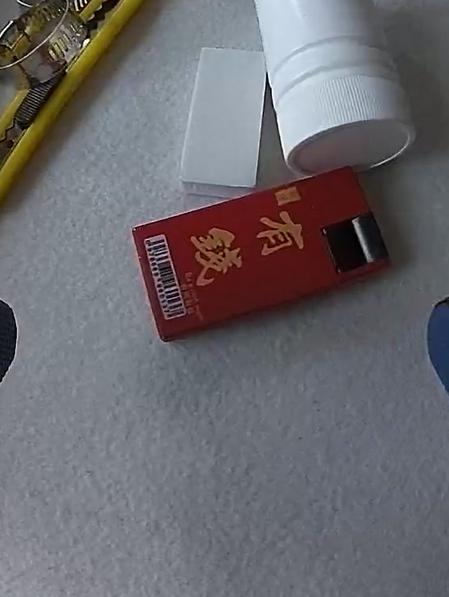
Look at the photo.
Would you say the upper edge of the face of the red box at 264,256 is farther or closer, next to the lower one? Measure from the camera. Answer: farther
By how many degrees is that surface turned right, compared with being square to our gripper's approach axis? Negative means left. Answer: -3
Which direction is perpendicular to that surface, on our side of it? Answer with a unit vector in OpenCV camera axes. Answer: (-0.01, -0.12, -0.99)
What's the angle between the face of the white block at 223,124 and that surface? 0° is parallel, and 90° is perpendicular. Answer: 2°
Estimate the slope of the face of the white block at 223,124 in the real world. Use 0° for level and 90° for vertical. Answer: 1°
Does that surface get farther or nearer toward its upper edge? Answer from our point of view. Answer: farther
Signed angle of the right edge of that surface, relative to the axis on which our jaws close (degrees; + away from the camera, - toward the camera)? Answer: -3
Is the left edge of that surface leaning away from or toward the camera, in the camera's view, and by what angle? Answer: 2° away from the camera
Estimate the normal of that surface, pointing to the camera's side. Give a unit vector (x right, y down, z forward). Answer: (-0.03, -0.15, -0.99)
